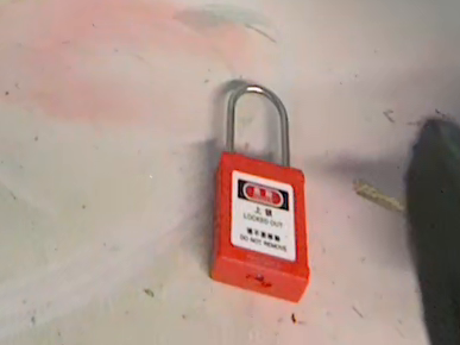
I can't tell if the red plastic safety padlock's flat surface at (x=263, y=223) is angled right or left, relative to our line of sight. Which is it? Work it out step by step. Normal (right, down, forward): [0.22, -0.46, -0.86]
Result: Right.
